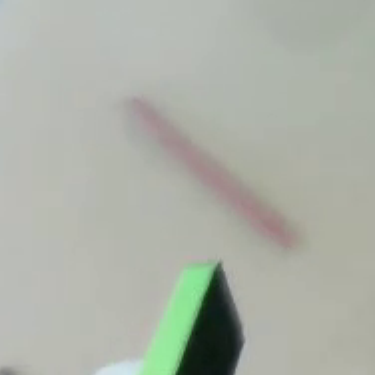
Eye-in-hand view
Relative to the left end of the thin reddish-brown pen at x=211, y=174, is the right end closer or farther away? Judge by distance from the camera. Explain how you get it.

Ends: right x=296, y=246; left x=129, y=100
Axis, left to right (right, down, forward): x=0.64, y=0.57, z=-0.51
Result: closer

